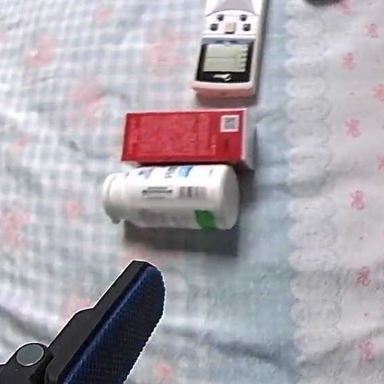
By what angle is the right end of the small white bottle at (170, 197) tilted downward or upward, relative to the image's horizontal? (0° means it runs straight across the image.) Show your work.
Ends: right (239, 198); left (102, 195)
Result: Downward by 1°.
